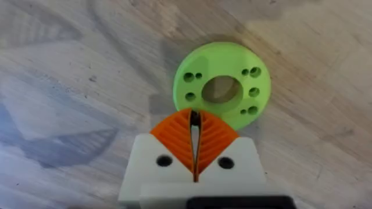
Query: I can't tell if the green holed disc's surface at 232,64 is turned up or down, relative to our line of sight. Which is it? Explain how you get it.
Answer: Normal (right, down, forward): x=0.00, y=0.47, z=-0.88
Result: down
